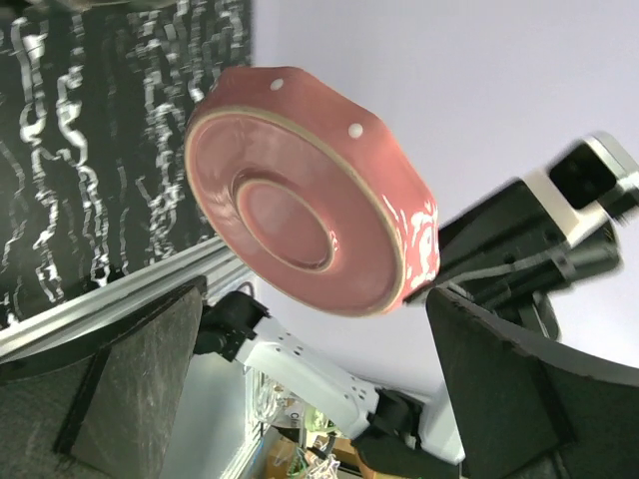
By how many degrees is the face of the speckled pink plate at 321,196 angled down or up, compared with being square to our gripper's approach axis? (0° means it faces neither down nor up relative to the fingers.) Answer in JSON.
{"direction": "none", "degrees": 0}
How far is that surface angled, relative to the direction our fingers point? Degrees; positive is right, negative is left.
-31
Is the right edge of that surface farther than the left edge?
No.
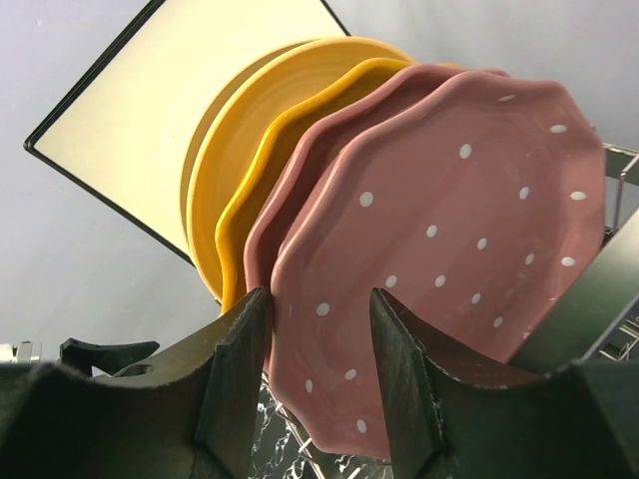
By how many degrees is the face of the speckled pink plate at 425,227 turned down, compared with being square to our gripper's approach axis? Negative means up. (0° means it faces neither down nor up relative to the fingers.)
-26
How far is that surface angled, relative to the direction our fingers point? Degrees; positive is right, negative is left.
27
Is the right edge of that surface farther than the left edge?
Yes.
